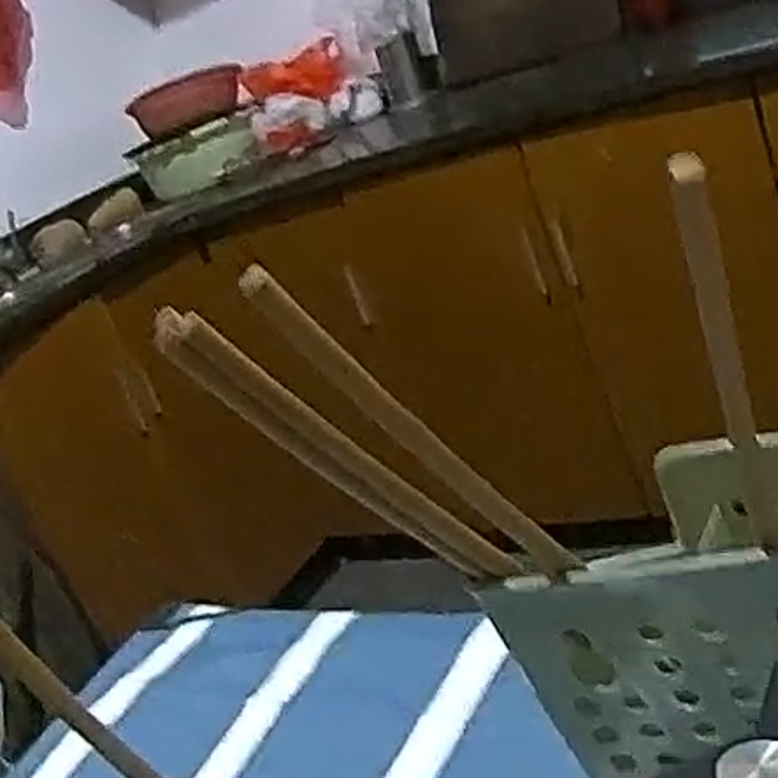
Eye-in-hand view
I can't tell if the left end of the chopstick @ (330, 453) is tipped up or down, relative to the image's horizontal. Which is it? Up
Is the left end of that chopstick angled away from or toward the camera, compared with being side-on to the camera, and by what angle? Toward by 20 degrees
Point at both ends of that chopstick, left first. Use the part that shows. (158, 312) and (512, 582)
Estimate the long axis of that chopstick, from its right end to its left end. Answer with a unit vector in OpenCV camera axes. [-0.74, -0.57, -0.35]
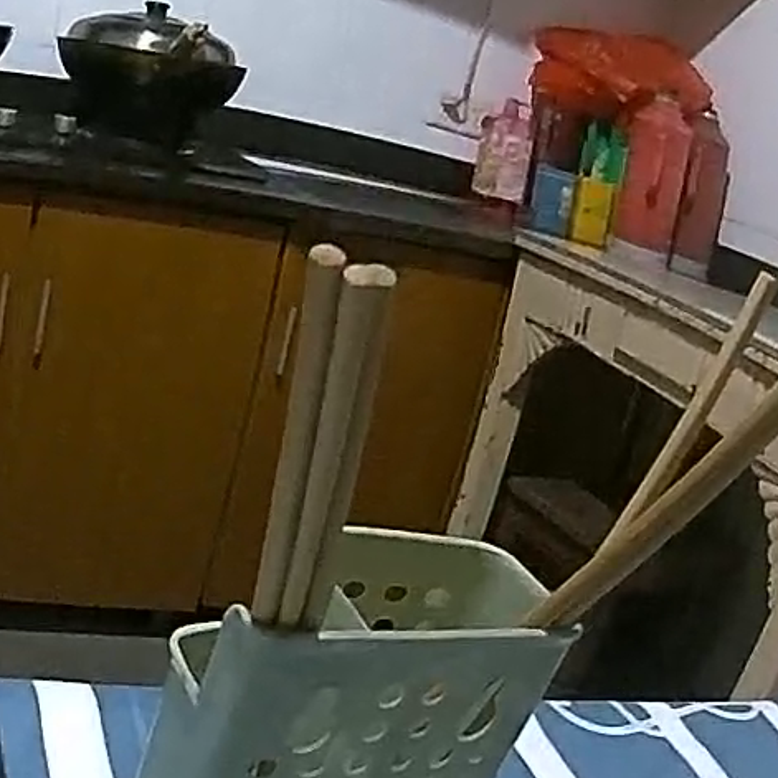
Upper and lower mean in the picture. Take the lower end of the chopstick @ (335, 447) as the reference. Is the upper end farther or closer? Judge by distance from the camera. Closer
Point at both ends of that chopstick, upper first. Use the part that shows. (368, 263) and (293, 629)
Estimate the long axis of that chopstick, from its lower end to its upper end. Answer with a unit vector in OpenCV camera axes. [0.18, -0.74, -0.64]
